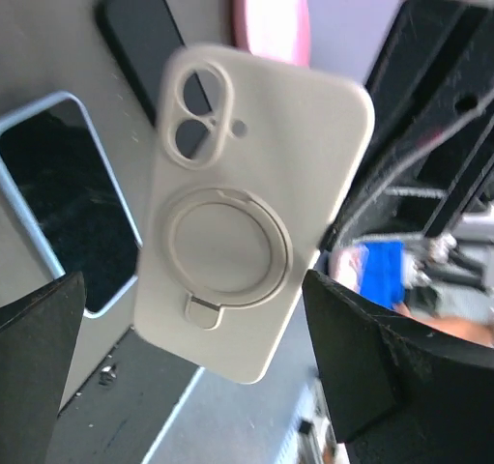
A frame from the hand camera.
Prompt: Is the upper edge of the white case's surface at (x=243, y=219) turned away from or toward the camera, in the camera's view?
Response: toward

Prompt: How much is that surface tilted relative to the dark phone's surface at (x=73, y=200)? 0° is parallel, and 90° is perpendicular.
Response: 75 deg

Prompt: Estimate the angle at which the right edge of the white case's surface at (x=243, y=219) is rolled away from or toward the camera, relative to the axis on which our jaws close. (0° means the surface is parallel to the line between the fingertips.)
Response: 19 deg toward

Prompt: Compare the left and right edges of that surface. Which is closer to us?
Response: right

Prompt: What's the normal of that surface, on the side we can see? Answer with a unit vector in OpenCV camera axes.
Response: (-0.21, 0.41, -0.89)

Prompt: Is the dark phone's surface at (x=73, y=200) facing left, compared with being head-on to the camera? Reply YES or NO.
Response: NO

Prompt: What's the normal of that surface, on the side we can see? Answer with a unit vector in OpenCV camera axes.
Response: (0.89, 0.09, -0.45)

